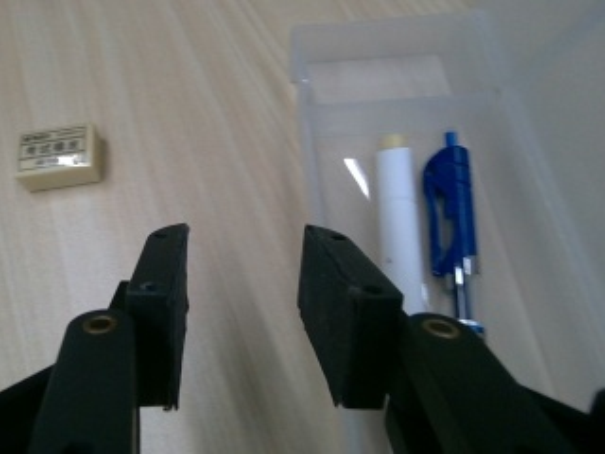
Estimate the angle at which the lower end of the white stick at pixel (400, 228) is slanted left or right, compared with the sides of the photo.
6 degrees right
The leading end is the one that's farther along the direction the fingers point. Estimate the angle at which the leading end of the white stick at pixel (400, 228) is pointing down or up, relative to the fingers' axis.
52 degrees up
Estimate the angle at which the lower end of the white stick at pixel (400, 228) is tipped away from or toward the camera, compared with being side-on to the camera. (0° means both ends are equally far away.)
20 degrees toward
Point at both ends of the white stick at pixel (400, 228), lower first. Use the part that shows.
(409, 311) and (391, 146)
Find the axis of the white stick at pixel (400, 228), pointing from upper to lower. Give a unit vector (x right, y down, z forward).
x=0.02, y=0.94, z=-0.34
